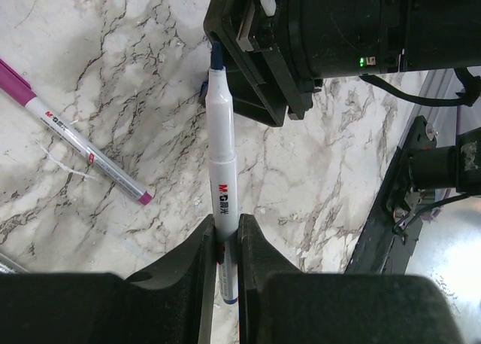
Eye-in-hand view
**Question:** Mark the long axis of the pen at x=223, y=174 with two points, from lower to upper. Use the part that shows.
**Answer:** x=230, y=303 and x=217, y=41

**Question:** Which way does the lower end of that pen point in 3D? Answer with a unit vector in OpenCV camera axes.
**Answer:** [0.01, 0.86, 0.52]

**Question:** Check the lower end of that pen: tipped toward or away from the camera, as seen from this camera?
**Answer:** away

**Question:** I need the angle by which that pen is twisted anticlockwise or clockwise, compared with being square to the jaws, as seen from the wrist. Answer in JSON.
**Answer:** {"direction": "none", "degrees": 0}

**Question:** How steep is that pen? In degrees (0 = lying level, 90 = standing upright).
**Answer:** 29°

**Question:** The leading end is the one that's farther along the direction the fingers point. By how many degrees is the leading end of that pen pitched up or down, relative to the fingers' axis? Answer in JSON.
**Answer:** {"direction": "up", "degrees": 73}

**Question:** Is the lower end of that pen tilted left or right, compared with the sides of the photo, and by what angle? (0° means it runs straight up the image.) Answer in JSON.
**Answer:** {"direction": "right", "degrees": 3}

